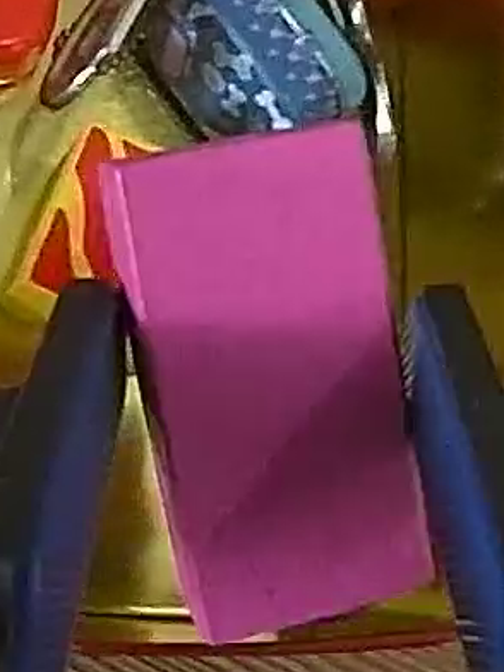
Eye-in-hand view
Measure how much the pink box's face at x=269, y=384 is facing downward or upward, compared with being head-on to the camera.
12 degrees downward
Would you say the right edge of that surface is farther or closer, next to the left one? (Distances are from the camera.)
farther
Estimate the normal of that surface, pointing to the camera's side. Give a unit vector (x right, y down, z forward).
[0.20, 0.16, -0.97]
